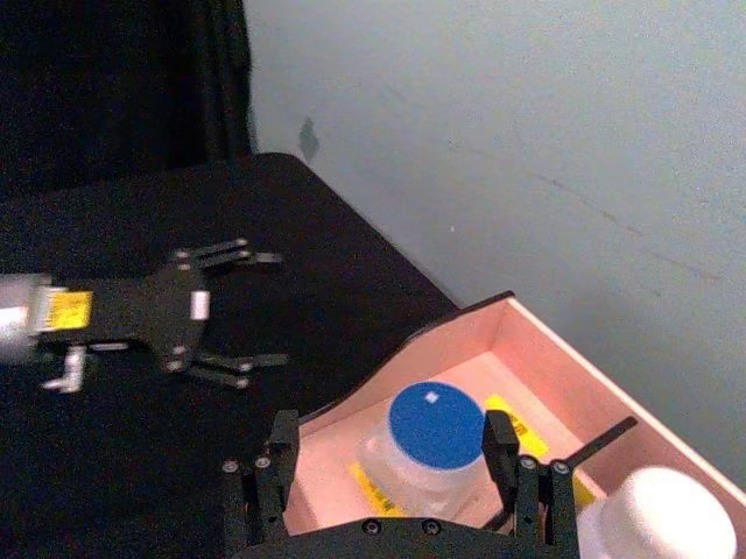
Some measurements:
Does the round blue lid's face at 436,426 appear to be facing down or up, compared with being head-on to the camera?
Up
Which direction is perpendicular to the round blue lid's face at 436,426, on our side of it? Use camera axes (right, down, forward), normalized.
[0.06, -0.74, -0.67]
